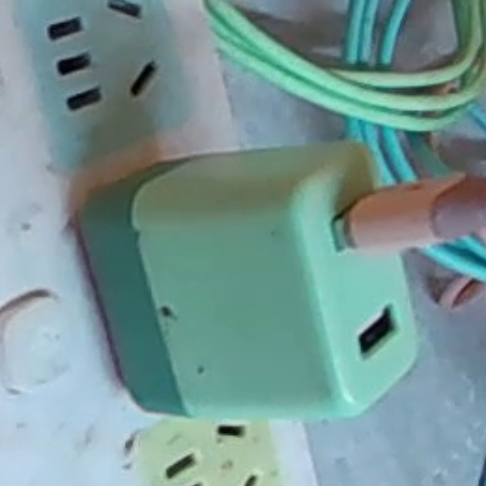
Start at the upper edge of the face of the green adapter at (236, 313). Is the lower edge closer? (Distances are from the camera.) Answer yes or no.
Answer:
No
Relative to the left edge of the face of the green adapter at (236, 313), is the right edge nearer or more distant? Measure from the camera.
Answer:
Nearer
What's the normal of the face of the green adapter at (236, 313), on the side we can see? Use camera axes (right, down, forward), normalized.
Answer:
x=-0.46, y=0.38, z=-0.80
